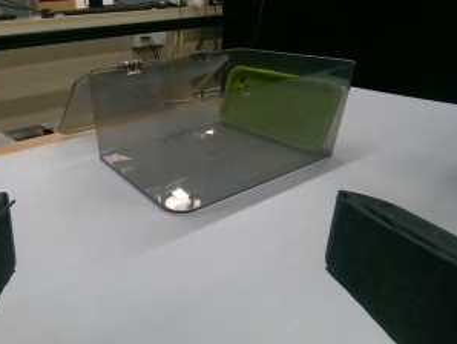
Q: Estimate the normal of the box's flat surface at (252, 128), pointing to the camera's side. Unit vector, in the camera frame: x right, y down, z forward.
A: [0.68, 0.37, -0.64]
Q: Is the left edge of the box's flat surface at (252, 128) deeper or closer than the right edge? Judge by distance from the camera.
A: closer
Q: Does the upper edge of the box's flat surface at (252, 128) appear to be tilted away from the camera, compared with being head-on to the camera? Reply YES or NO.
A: NO
